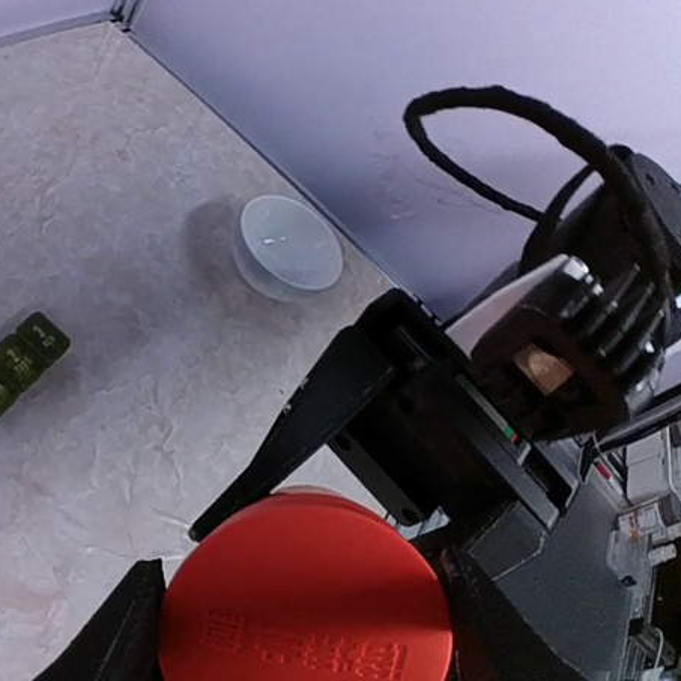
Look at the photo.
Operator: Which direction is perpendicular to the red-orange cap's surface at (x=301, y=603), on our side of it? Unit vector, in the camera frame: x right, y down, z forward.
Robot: x=0.05, y=-0.32, z=-0.95
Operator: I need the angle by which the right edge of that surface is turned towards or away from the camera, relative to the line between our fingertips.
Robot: 1 degree towards
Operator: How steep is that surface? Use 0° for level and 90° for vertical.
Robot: 35 degrees
